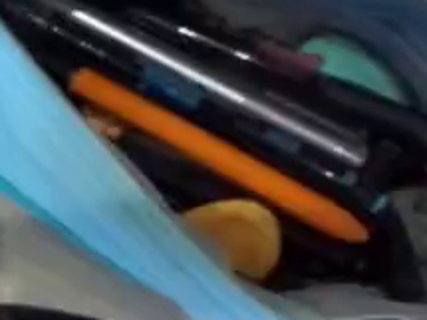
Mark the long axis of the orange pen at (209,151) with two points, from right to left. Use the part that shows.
(368,239) and (71,74)

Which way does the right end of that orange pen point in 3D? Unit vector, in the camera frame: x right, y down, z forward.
[0.82, 0.53, 0.24]

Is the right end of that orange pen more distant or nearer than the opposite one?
More distant

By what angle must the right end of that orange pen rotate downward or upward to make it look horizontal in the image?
Turn it 29° up

